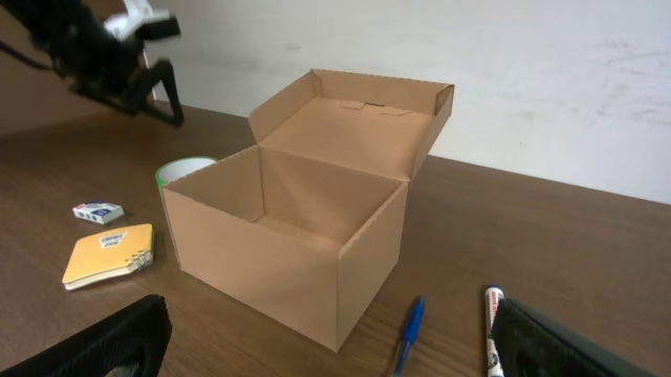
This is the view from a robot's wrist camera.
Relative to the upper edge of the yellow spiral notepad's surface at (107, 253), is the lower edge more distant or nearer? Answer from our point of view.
nearer
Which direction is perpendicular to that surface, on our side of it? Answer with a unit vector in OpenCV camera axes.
(-0.01, -0.87, -0.50)
